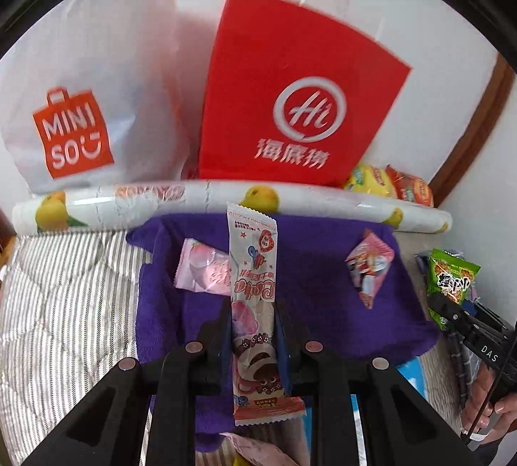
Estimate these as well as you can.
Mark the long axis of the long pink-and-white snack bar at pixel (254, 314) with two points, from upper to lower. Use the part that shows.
(251, 202) and (257, 424)

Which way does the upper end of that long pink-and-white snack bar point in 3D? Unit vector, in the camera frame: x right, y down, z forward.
(-0.03, -0.95, 0.31)

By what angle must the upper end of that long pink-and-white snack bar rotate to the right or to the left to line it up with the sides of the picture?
turn it right by 1 degree

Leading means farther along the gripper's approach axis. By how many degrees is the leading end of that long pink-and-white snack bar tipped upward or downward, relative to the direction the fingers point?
up by 61 degrees

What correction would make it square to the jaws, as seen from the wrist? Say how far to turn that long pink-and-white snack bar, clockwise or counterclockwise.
turn it CW by 2 degrees

